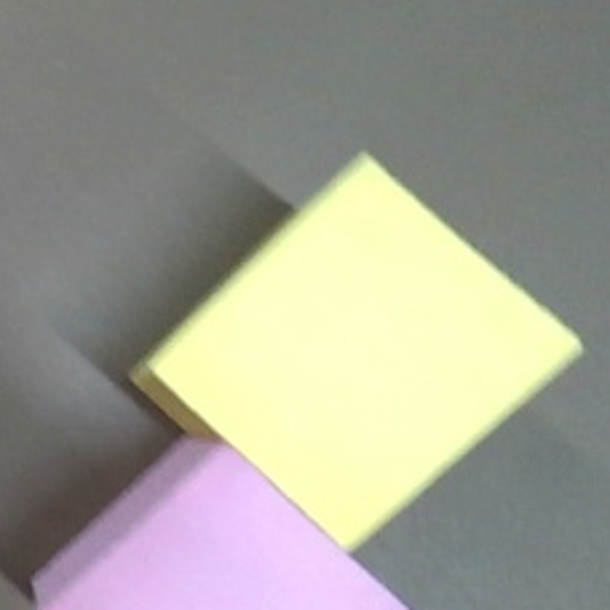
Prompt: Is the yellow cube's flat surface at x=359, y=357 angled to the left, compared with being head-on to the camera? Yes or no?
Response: No.

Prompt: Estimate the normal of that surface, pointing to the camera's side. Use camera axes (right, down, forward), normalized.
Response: (0.23, -0.06, -0.97)

